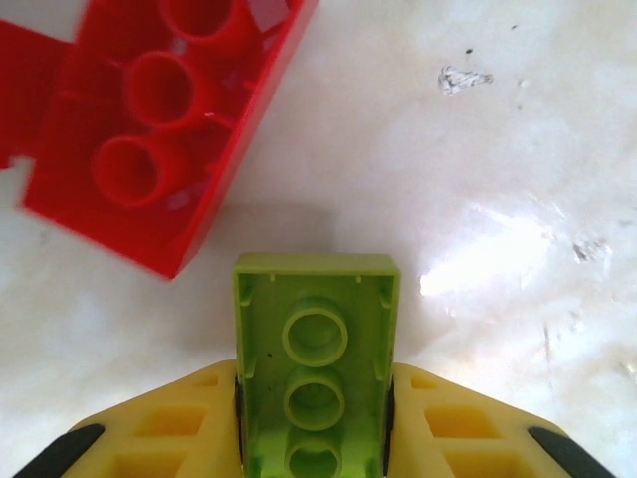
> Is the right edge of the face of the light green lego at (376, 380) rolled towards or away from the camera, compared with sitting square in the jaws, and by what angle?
Away from the camera by 1 deg.
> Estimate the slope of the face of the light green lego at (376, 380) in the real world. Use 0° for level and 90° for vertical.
1 deg.
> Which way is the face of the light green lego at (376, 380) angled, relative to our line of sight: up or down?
Down.
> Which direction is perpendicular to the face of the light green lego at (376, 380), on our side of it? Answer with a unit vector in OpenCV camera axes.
x=0.02, y=0.26, z=-0.97
